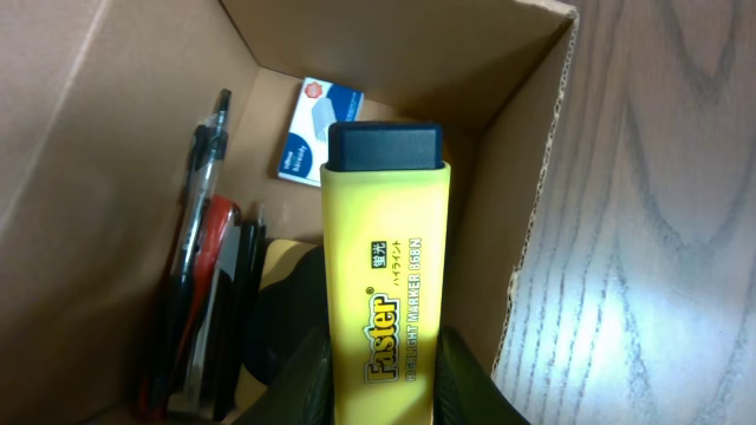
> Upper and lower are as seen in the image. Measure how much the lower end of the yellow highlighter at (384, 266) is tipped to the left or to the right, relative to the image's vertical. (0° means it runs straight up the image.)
1° to the right
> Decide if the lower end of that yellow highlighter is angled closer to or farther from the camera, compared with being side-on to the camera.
farther from the camera
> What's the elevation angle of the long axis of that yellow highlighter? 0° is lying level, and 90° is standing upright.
25°
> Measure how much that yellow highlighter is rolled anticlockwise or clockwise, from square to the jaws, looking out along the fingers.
1° anticlockwise
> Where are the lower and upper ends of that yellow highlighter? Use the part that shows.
(385, 424) and (382, 122)
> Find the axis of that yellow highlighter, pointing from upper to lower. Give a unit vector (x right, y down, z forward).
x=0.01, y=0.96, z=0.28
